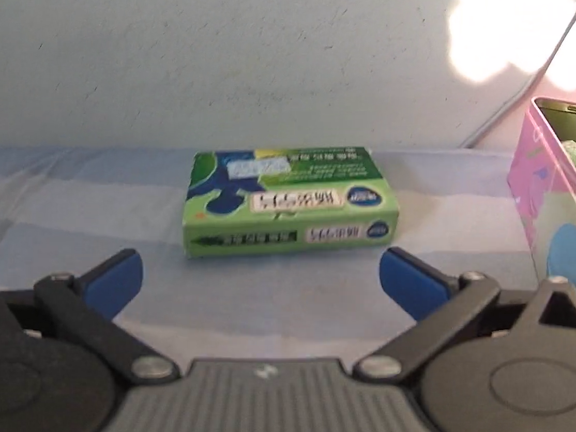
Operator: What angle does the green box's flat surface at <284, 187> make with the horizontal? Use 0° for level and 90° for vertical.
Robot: 1 degree
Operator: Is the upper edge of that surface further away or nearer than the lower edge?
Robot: further away
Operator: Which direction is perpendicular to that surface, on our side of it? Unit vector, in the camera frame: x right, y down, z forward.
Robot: [0.00, -0.74, -0.67]
